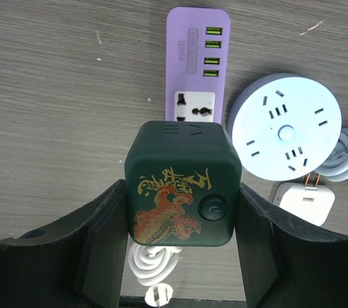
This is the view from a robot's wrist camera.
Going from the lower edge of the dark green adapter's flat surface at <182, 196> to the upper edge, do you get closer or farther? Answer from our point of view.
Closer.
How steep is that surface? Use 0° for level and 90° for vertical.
7°.
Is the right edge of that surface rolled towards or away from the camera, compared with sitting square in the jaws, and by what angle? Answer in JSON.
{"direction": "none", "degrees": 0}
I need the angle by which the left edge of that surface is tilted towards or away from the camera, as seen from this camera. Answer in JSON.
{"direction": "away", "degrees": 1}
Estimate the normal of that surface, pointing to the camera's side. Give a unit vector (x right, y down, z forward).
[-0.04, 0.33, -0.94]
